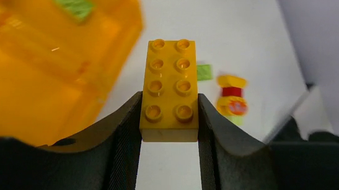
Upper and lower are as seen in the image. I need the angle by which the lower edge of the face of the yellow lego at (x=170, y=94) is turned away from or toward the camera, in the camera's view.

32 degrees toward.

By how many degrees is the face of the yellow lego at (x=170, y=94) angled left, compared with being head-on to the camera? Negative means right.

1

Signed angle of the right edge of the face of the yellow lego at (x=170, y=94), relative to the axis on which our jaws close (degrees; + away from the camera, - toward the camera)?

1

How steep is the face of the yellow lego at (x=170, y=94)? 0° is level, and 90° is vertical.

45 degrees.

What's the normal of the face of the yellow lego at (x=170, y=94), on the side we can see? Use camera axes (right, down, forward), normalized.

(-0.01, -0.53, -0.85)

